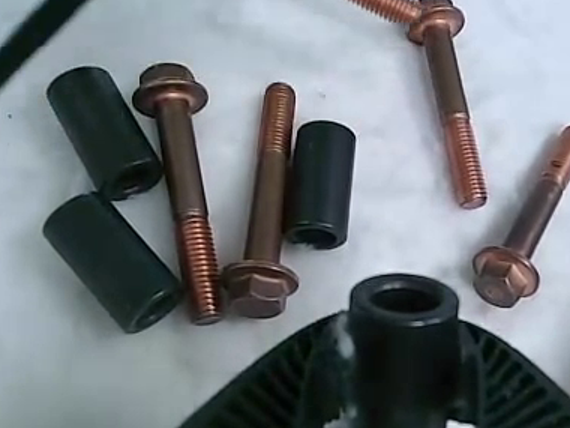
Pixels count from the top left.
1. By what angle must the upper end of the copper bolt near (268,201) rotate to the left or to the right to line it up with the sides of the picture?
Turn it left by 7 degrees
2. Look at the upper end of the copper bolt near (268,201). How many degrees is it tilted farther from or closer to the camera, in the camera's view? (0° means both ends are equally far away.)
Farther by 34 degrees
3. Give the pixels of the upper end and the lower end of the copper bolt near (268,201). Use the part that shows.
(281,83) and (254,318)
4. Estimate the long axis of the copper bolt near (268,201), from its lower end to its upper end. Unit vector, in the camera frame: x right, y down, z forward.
[0.09, -0.84, 0.53]
